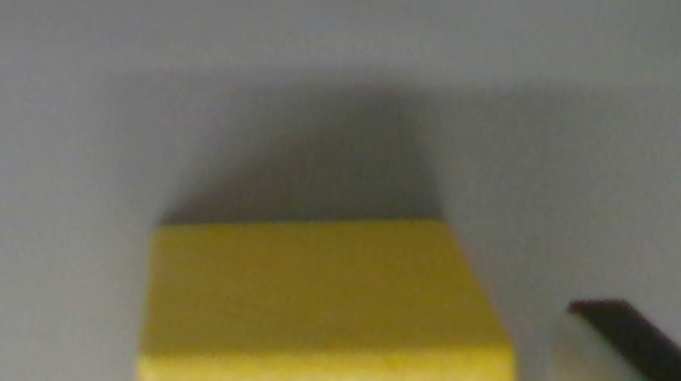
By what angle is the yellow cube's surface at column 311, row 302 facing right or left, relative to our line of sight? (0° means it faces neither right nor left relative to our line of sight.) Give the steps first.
Normal (right, down, forward): [-0.02, -0.94, -0.33]
Result: 3 degrees left.

